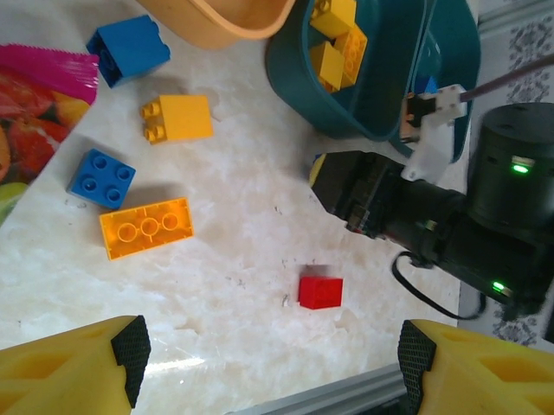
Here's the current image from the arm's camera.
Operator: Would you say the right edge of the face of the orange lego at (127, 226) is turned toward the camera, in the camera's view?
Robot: no
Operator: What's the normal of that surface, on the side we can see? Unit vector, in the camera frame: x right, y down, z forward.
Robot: (0.67, 0.00, -0.74)
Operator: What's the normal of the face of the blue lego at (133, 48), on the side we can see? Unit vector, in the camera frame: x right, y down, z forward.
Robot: (0.65, 0.03, -0.76)
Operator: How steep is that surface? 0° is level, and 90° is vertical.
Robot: 1 deg
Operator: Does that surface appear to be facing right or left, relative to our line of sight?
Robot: right
